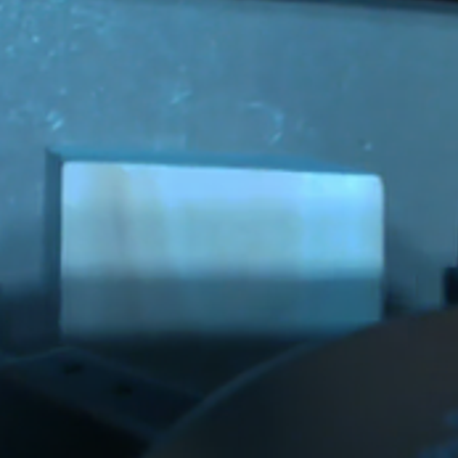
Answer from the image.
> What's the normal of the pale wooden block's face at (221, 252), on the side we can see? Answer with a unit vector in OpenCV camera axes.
x=0.20, y=0.04, z=-0.98
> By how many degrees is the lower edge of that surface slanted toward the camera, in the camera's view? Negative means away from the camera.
-4
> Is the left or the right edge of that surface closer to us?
The left edge
